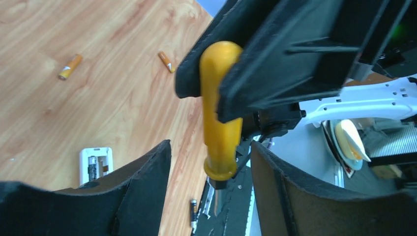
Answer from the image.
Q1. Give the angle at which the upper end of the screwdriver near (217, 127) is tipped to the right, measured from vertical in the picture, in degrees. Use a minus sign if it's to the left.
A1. -4

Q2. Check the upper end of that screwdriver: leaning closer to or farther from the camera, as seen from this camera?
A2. closer to the camera

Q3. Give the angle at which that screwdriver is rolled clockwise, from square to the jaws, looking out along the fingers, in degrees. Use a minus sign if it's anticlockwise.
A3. -5

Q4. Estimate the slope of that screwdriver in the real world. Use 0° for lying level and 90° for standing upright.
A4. 39°

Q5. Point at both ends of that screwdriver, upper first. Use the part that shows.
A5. (210, 41) and (223, 215)

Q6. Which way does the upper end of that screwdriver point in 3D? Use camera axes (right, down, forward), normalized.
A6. x=-0.08, y=-0.78, z=-0.62

